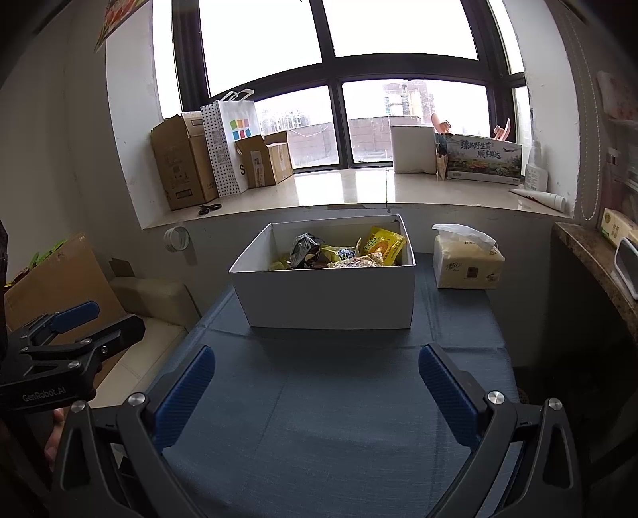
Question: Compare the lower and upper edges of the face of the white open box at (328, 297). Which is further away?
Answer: lower

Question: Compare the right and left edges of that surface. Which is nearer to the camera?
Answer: right

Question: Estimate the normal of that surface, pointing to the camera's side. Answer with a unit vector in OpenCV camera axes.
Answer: [-0.17, 0.50, -0.85]

